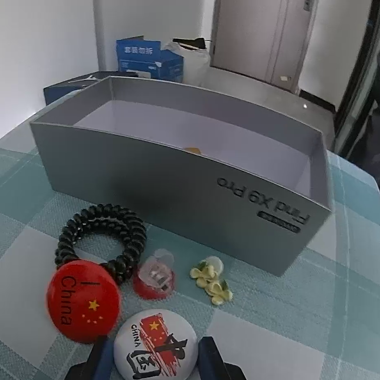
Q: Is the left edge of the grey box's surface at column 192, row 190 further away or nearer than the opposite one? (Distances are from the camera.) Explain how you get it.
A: Normal (right, down, forward): [-0.36, 0.58, -0.73]
Result: Further away
